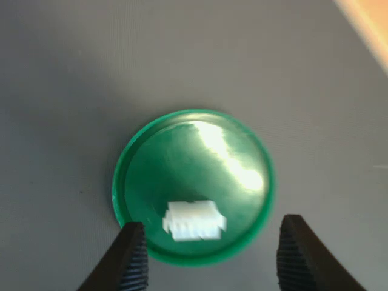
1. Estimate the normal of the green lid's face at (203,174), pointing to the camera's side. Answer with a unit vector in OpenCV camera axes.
x=0.10, y=0.19, z=-0.98
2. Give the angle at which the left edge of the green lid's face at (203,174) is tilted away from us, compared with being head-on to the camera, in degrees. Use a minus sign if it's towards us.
-7
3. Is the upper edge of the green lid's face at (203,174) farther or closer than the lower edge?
closer
